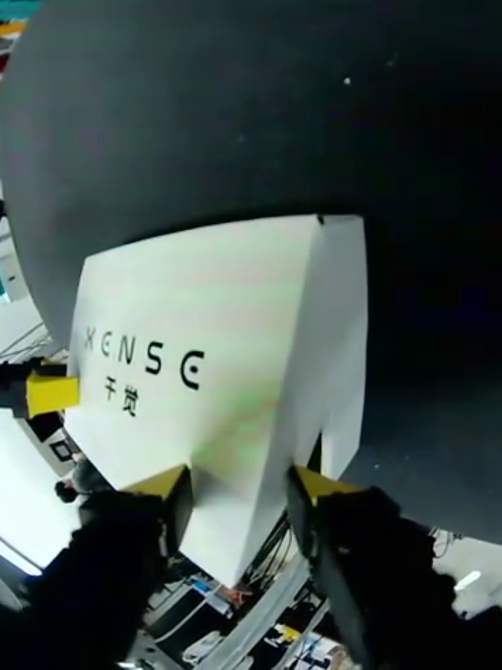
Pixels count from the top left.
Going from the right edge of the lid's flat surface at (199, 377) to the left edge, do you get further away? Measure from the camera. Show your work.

Normal (right, down, forward): x=-0.59, y=-0.09, z=-0.80
Result: yes

